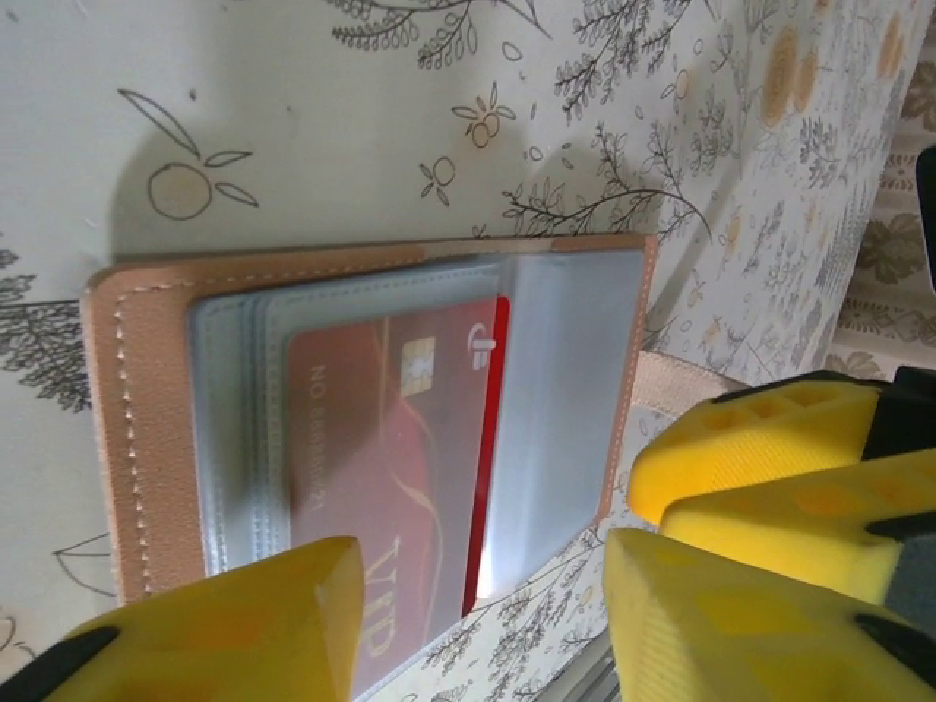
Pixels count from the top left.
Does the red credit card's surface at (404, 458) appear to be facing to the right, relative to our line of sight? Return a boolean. true
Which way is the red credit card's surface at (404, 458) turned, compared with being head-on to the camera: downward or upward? down
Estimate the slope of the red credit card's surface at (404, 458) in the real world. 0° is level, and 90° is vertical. 1°
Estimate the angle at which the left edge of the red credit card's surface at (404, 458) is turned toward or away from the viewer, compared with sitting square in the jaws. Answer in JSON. {"direction": "toward", "degrees": 48}
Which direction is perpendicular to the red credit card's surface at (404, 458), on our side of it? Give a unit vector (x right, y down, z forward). [0.74, 0.27, -0.62]
